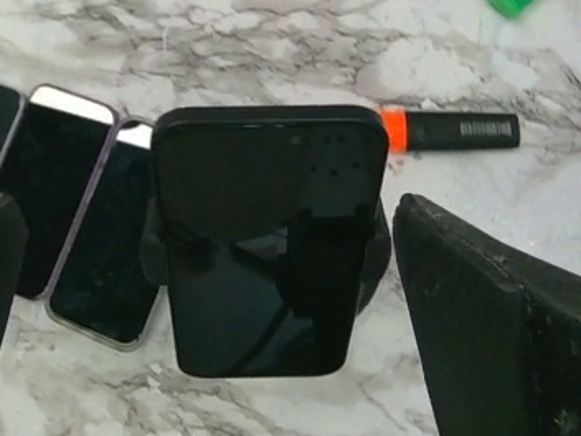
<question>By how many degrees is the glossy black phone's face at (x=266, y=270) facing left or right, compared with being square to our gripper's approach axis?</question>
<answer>0 degrees</answer>
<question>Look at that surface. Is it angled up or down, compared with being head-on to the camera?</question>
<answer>down</answer>
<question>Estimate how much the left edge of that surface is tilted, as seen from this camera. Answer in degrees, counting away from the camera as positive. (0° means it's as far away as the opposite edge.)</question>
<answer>-3</answer>
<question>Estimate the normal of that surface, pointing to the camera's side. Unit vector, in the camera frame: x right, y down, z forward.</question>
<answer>x=0.07, y=0.71, z=-0.70</answer>
